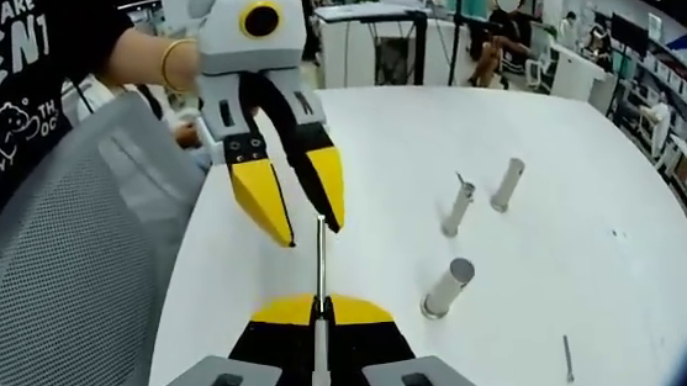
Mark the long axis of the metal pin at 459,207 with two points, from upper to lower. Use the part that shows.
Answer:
472,179 and 446,235
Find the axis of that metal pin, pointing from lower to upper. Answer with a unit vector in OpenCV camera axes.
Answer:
[0.02, -0.72, -0.70]
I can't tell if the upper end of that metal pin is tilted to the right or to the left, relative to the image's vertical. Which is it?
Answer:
to the right
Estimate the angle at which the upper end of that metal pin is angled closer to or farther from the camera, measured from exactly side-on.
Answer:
closer to the camera by 42°
